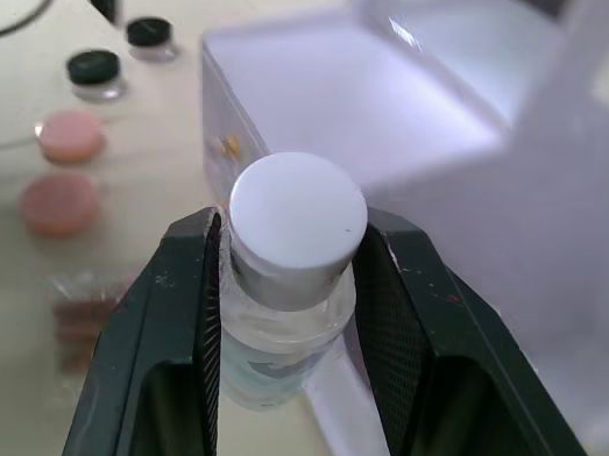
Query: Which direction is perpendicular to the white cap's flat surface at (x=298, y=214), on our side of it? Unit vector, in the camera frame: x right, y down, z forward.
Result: [0.15, -0.54, -0.83]
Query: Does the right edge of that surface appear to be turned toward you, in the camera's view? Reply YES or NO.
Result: NO
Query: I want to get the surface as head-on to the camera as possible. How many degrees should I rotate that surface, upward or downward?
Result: Turn it downward by 35°
